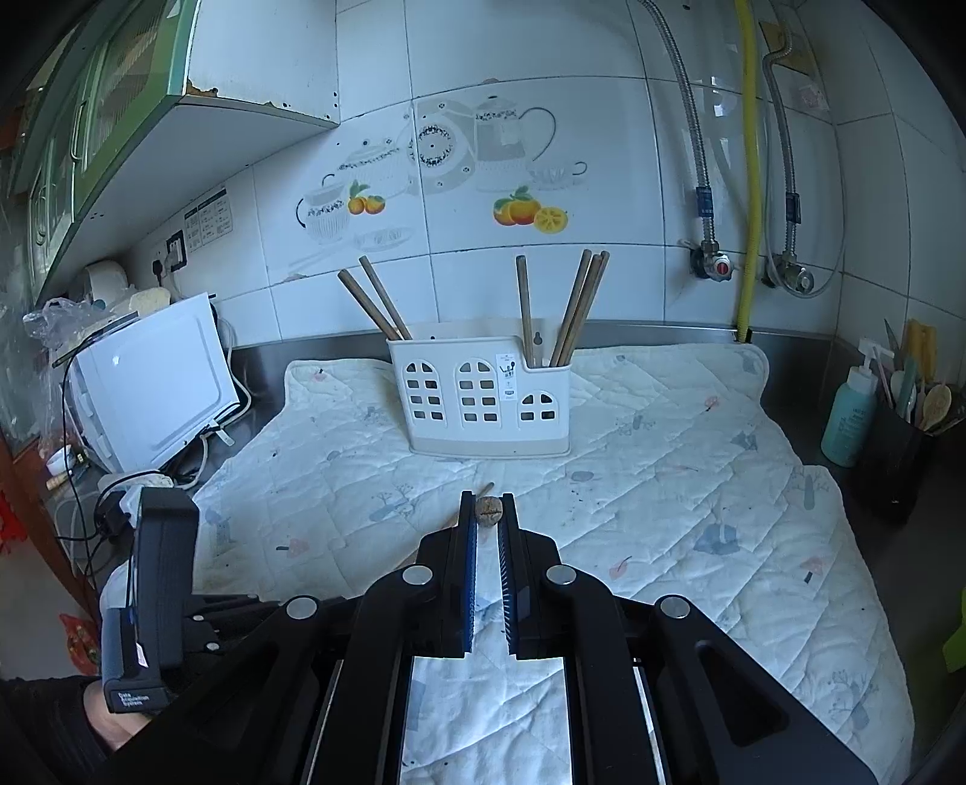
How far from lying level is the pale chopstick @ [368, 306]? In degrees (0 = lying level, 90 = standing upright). 63°.
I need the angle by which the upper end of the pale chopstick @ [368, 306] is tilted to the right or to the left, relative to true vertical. 27° left.
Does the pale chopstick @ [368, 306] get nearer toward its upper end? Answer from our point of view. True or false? True.
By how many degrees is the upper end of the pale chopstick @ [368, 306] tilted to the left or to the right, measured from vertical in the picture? 39° left.
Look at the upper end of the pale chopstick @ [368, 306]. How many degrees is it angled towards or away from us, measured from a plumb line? 1° towards.
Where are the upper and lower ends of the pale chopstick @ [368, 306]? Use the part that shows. [339, 270] and [396, 341]
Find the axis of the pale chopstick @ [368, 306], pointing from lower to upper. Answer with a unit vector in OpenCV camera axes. [-0.52, -0.69, -0.50]
